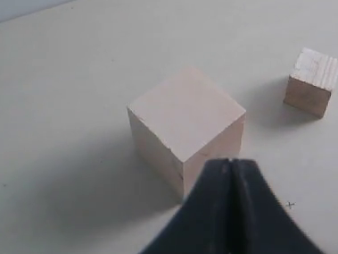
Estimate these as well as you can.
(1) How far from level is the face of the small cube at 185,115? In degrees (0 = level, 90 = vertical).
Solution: 1°
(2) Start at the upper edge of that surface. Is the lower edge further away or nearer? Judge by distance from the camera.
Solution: nearer
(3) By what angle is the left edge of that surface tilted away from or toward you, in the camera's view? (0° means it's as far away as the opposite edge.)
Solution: away by 1°
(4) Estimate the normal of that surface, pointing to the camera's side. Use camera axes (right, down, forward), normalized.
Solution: (-0.04, -0.56, -0.83)
